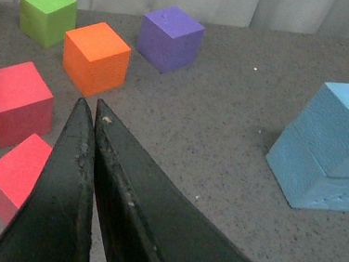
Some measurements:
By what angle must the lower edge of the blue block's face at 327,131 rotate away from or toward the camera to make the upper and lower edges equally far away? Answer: Turn it toward the camera by 4 degrees
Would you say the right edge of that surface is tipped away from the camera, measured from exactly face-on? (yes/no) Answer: No
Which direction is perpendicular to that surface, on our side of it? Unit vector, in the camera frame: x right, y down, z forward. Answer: (-0.92, 0.02, -0.38)
